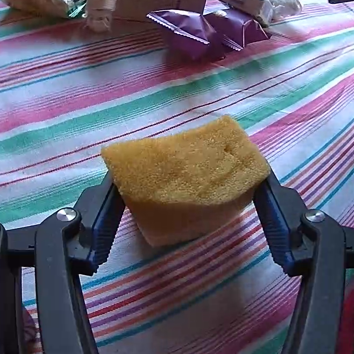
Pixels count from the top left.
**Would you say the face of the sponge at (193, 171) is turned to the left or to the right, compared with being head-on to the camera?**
To the right

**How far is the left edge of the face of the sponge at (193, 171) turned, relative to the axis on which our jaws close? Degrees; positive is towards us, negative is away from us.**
10

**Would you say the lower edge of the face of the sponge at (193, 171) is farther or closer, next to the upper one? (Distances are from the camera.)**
Closer

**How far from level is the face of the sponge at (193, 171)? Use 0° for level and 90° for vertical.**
7 degrees

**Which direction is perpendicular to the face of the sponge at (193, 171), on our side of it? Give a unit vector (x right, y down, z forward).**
(0.15, -0.30, -0.94)

